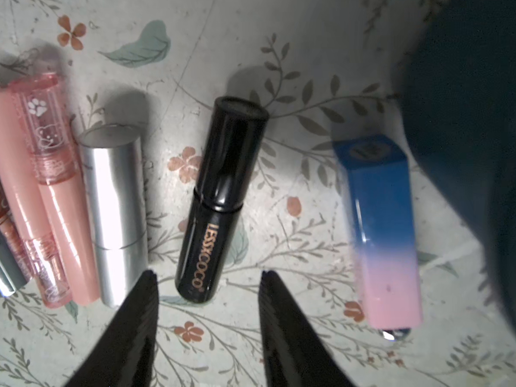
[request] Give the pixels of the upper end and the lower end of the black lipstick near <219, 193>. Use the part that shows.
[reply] <245, 99> and <188, 300>
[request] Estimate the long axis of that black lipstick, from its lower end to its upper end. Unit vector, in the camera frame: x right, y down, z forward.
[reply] x=0.31, y=-0.82, z=-0.49
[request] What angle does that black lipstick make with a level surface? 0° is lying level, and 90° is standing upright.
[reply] 2 deg
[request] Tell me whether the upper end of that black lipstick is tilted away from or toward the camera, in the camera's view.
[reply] Toward the camera
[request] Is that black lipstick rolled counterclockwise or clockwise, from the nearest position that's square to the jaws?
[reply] Clockwise
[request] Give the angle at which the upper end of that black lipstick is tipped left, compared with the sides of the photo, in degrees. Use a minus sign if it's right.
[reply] -16
